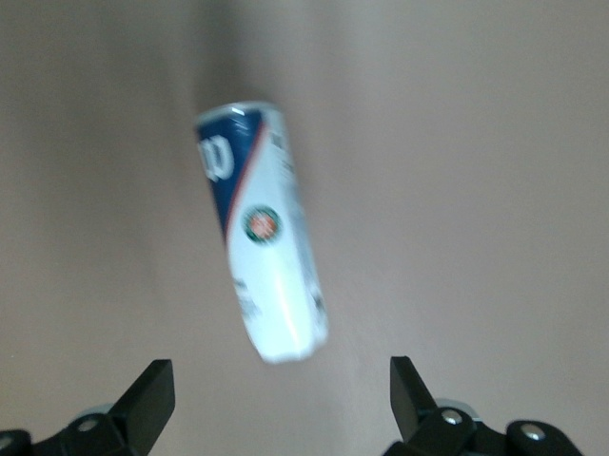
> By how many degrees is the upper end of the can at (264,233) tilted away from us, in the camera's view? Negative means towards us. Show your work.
Ends: upper (230,104); lower (297,360)
Axis, lower to upper (right, down, forward): [-0.24, -0.96, -0.13]
Result: -7
